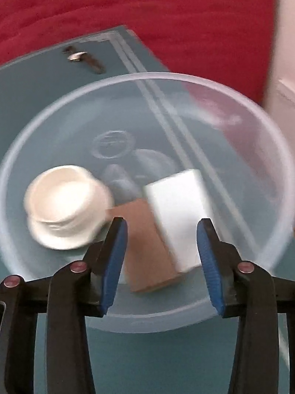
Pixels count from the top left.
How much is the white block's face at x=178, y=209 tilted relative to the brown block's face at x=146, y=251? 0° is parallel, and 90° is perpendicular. 44 degrees
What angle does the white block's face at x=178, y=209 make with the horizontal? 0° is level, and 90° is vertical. 44 degrees
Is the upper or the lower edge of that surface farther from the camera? lower
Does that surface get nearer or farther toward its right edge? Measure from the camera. farther
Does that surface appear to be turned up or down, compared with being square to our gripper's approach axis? up
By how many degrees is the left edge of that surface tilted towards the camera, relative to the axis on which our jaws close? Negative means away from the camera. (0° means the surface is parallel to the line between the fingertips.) 8
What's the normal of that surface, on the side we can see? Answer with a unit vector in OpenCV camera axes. x=0.08, y=0.16, z=-0.98
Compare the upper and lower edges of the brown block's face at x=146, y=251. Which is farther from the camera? upper
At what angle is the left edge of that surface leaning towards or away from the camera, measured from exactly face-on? away by 6 degrees
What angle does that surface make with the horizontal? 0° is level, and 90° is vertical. 1 degree
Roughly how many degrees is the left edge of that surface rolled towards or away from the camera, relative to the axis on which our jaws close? away by 3 degrees
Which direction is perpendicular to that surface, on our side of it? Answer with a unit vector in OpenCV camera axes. x=-0.10, y=-0.55, z=-0.83
